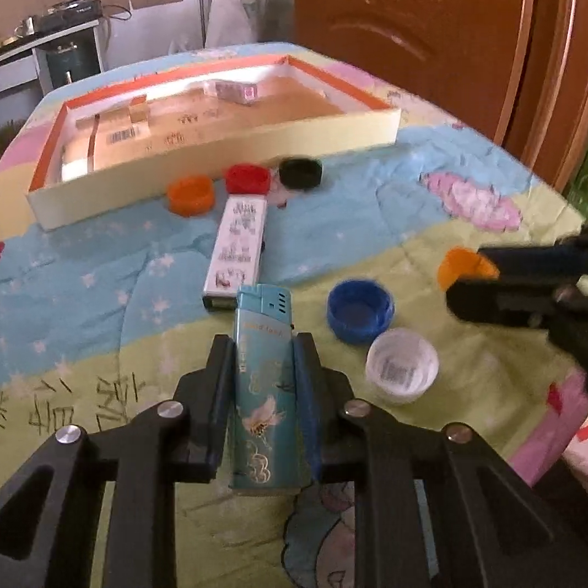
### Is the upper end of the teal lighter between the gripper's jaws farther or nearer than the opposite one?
farther

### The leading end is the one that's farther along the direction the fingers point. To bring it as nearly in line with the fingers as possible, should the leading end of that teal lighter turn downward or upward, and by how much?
turn it 36 deg down

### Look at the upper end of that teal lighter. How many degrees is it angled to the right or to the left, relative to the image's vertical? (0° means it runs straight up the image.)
1 deg right

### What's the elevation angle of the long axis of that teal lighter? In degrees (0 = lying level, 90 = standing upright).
5 deg

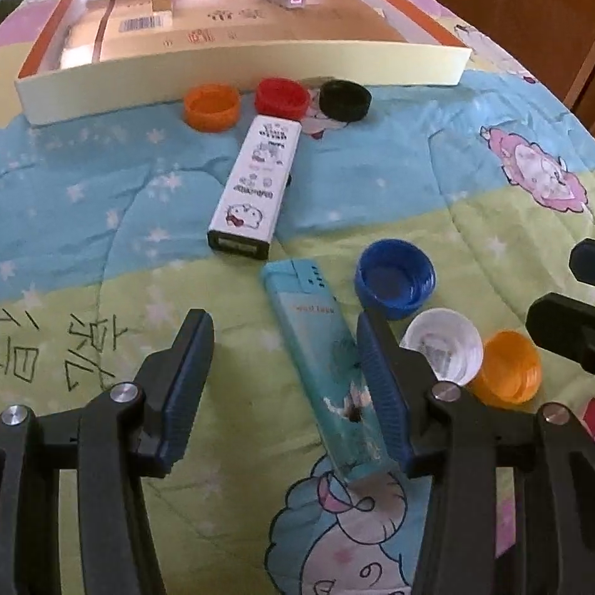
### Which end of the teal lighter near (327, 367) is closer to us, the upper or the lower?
lower

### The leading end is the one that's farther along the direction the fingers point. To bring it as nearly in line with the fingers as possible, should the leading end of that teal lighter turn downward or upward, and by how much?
turn it 39 deg down

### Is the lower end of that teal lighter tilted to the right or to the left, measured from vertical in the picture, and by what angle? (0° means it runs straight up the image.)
20 deg right

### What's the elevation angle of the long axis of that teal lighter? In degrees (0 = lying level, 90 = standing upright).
1 deg

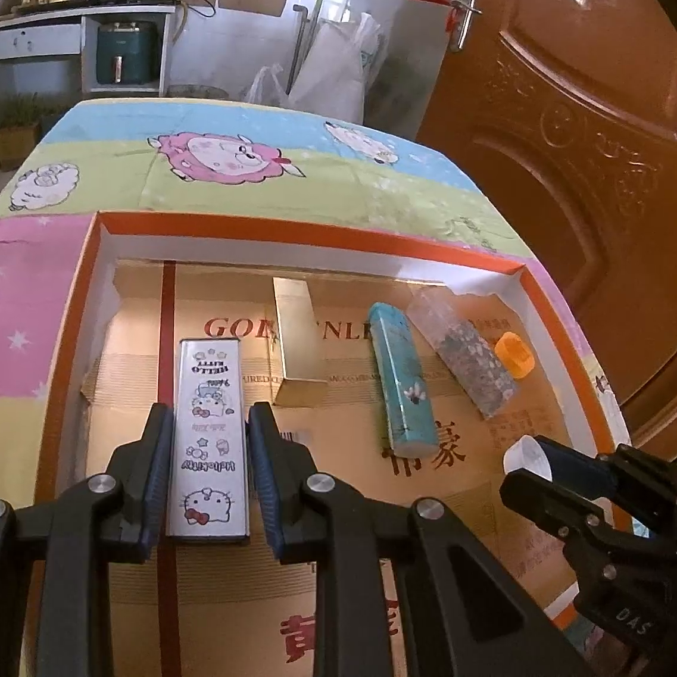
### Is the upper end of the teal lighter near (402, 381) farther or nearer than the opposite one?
farther

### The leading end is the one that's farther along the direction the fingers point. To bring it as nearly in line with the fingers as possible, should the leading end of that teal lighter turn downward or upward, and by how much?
turn it 31 deg down

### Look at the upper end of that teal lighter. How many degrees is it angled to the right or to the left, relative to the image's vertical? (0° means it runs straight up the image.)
12 deg left

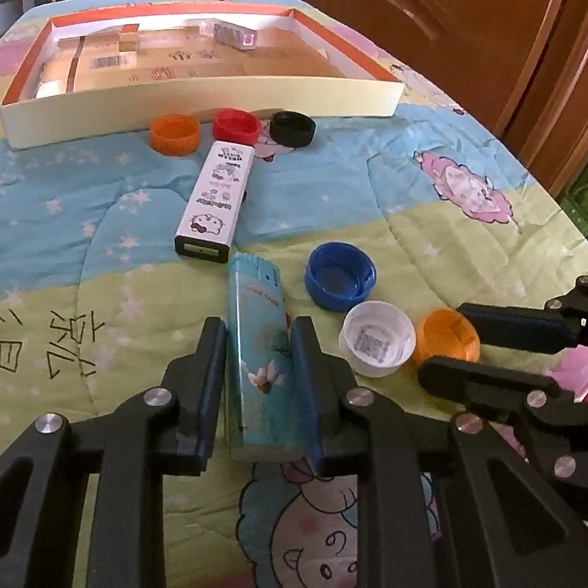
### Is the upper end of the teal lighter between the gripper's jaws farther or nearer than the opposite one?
farther

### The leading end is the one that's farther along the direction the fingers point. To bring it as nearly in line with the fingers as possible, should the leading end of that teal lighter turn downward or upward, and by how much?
turn it 27 deg down

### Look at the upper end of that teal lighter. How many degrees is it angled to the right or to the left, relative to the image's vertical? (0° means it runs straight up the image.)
4 deg left

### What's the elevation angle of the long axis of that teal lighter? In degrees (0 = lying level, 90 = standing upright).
7 deg

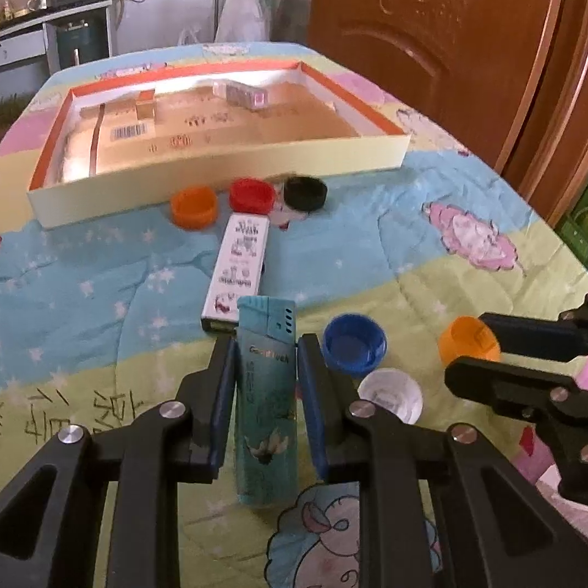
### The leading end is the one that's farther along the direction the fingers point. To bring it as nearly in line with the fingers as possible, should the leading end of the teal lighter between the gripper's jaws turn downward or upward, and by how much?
turn it 50 deg down

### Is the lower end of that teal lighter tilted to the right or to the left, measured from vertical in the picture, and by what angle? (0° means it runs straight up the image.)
1 deg left

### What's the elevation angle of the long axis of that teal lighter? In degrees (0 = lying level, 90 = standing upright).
18 deg

